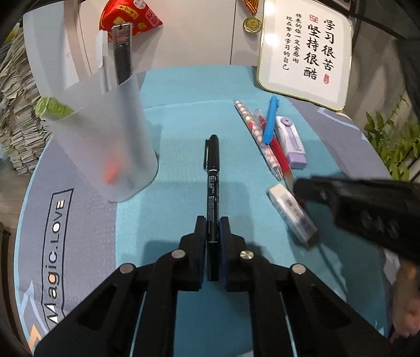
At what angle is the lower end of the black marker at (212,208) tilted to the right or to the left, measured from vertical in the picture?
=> 0°.
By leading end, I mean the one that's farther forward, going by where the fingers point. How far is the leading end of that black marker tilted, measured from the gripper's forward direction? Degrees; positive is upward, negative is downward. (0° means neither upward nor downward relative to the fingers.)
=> 41
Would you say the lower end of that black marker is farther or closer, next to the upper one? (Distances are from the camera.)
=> Closer.
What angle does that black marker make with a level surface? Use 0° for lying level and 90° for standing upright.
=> 1°.
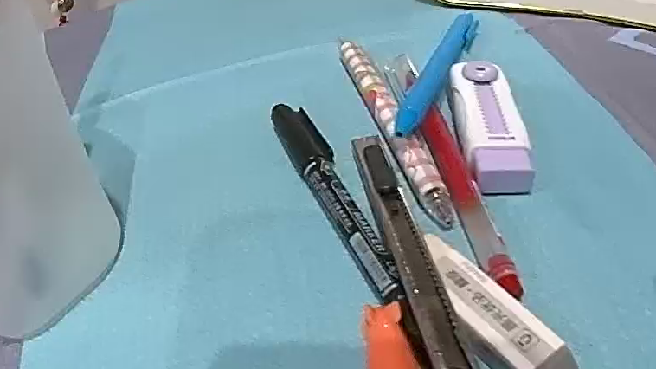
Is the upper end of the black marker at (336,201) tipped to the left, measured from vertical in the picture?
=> Yes.
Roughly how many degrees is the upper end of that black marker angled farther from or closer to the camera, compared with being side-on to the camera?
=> 48° farther from the camera.
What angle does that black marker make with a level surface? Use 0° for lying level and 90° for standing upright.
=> 1°.
